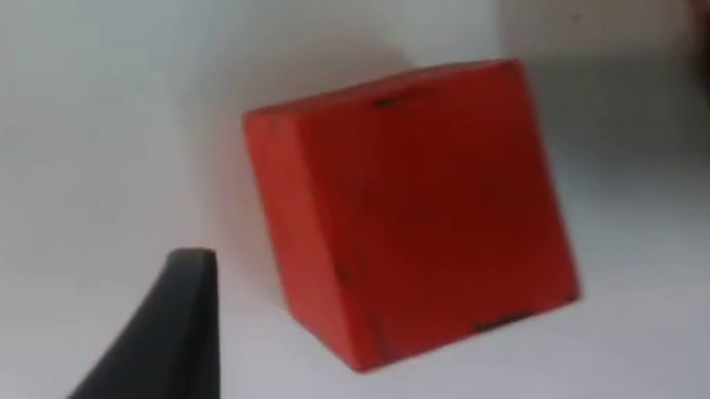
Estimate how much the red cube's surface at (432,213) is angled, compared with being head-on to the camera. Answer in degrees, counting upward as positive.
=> -2
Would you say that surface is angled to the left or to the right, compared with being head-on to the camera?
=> Right.
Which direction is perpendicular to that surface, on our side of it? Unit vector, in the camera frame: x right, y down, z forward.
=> x=0.30, y=0.02, z=-0.95
